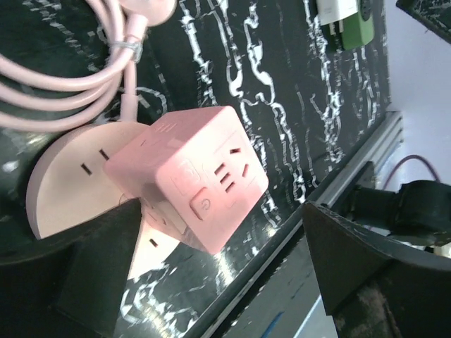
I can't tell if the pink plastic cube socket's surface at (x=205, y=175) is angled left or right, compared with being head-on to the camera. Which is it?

right

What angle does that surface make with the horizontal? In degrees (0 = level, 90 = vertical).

3°

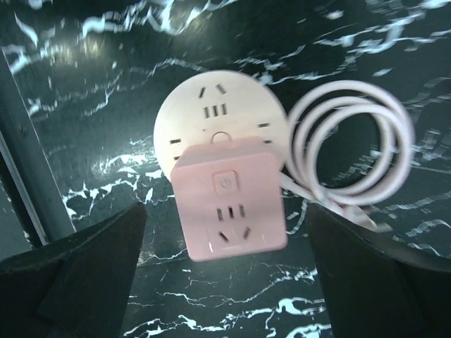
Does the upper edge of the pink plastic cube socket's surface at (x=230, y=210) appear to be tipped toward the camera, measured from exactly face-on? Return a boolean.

true

